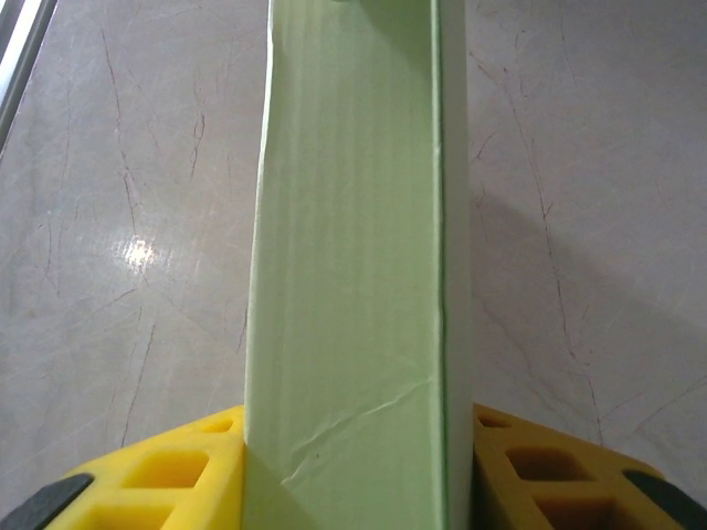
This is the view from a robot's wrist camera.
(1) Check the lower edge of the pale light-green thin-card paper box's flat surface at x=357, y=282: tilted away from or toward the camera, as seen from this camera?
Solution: toward the camera
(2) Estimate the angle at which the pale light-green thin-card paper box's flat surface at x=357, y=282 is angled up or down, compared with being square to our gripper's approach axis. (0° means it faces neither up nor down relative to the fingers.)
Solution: 39 degrees up
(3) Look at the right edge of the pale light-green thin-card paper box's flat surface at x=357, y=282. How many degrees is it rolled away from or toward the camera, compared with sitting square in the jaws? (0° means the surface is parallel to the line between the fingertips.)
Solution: 4 degrees toward the camera
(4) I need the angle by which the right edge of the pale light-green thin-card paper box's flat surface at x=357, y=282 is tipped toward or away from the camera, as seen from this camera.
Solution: 4 degrees toward the camera
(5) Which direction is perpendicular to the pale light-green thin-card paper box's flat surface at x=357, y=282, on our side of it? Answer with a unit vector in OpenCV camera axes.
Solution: x=-0.08, y=-0.22, z=-0.97
